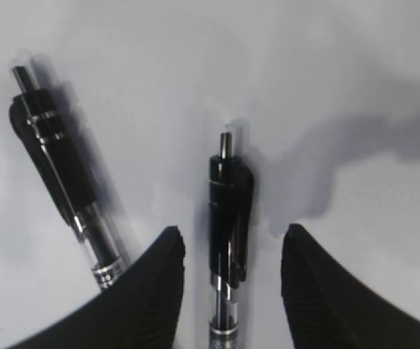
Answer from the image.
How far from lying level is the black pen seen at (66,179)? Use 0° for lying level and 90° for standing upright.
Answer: 1°.
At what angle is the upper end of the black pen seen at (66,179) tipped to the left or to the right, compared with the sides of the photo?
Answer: To the left by 26°.
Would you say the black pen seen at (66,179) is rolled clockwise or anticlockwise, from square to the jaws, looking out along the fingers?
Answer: Anticlockwise.
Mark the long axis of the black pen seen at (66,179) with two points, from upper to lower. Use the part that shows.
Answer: (11,68) and (116,282)
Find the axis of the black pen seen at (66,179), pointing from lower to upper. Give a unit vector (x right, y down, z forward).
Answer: x=-0.35, y=-0.90, z=-0.25
